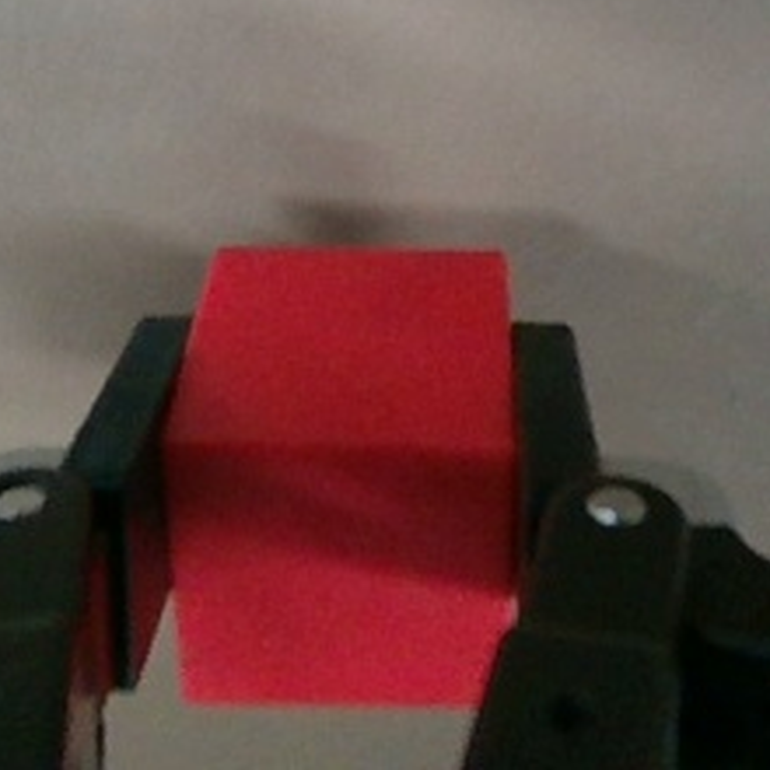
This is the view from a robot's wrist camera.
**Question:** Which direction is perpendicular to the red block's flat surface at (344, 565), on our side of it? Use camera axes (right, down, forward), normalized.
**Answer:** [-0.06, 0.53, -0.85]

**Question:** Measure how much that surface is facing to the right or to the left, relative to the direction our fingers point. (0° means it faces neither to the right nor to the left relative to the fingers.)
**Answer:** 1 degree to the left.

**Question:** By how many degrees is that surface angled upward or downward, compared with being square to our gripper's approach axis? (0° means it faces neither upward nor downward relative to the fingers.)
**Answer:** 9 degrees downward.

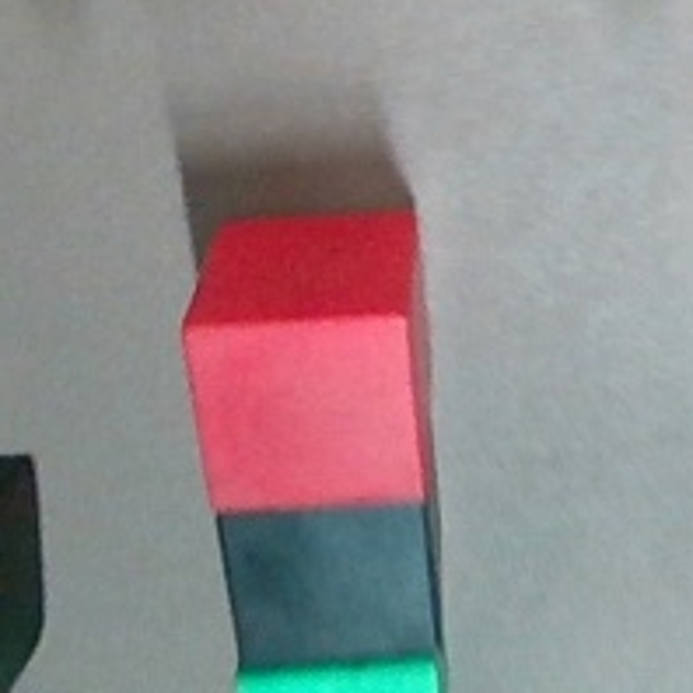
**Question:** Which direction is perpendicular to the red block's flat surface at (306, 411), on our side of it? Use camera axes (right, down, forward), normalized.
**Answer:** [-0.05, 0.39, -0.92]

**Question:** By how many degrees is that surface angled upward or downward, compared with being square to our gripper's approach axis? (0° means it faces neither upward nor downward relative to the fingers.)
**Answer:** 5 degrees downward.

